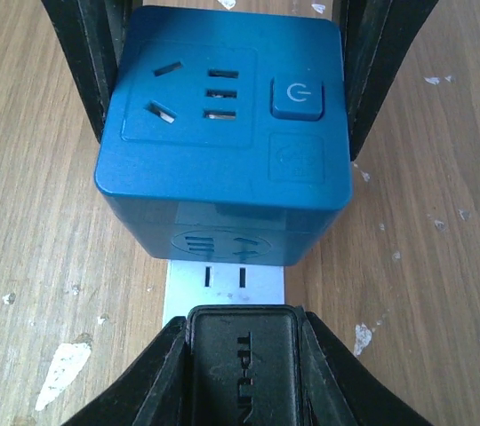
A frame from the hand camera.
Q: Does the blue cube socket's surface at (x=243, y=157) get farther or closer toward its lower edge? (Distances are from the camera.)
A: Closer
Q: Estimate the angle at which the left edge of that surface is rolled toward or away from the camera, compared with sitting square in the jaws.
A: 3° toward the camera
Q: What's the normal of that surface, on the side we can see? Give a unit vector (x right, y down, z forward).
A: [0.04, -0.35, -0.94]
